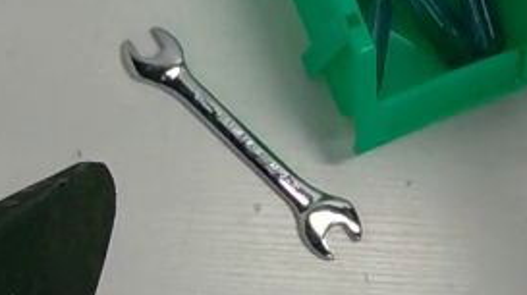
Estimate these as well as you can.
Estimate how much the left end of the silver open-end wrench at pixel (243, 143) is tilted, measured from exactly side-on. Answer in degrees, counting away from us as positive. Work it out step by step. Ends: left (132, 35); right (352, 248)
Axis, right to left (right, down, forward): x=-0.72, y=-0.70, z=-0.01
Result: 1
